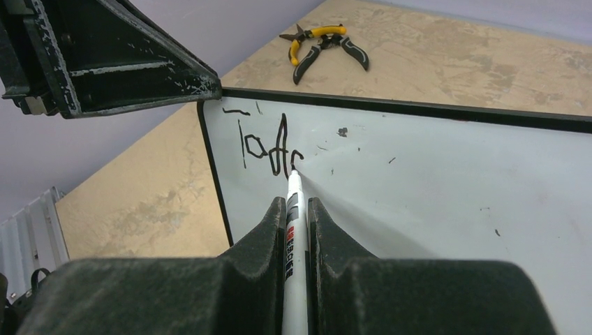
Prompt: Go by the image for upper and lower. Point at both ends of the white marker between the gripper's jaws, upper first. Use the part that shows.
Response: (x=295, y=166) and (x=297, y=334)

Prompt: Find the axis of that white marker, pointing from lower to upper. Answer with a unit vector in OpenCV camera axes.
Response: (0.00, -0.33, 0.94)

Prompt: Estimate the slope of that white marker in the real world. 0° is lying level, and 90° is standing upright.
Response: 31°.

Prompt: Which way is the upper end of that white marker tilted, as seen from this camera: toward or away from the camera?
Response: Away.

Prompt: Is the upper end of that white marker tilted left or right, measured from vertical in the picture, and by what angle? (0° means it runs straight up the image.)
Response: 0°.

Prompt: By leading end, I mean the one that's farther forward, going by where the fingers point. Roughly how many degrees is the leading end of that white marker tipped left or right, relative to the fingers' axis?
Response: 1° left.

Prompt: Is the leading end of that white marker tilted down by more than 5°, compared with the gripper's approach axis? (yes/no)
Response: Yes.

